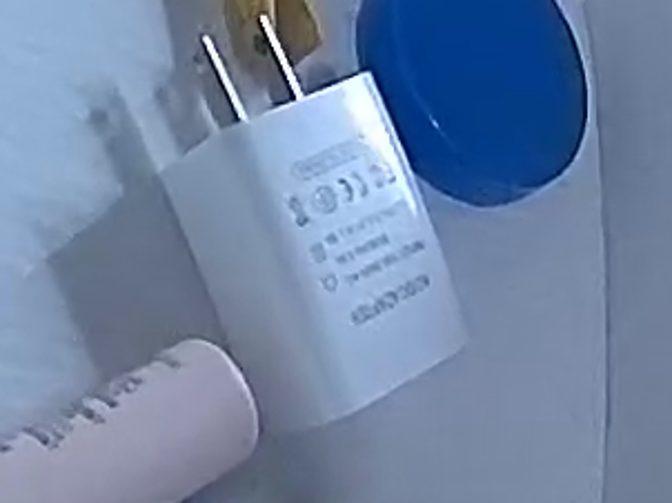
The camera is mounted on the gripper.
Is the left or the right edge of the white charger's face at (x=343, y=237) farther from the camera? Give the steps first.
Normal (right, down, forward): (0.55, -0.26, -0.79)
Result: right
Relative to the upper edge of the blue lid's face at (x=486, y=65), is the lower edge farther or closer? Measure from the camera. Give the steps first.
Normal (right, down, forward): (0.55, -0.27, -0.79)
Result: closer
